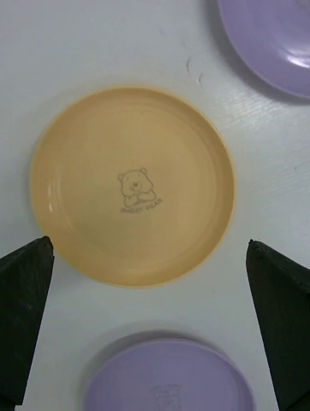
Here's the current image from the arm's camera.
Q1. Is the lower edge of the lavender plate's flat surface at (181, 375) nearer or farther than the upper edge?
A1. farther

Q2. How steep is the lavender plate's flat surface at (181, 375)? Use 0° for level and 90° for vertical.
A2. 2°

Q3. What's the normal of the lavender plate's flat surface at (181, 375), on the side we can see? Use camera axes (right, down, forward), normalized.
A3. x=-0.03, y=0.27, z=-0.96

